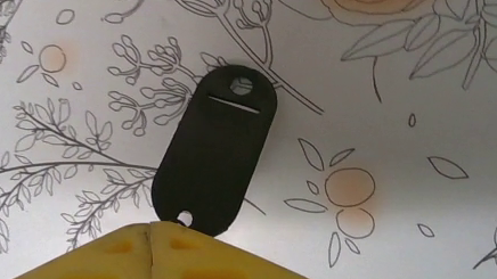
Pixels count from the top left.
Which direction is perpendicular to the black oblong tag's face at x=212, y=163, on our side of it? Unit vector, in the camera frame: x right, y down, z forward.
(0.01, -0.23, -0.97)

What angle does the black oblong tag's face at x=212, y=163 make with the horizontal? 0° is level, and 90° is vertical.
26°

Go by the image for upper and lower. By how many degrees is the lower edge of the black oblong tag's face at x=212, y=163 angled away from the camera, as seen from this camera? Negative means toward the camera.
-11

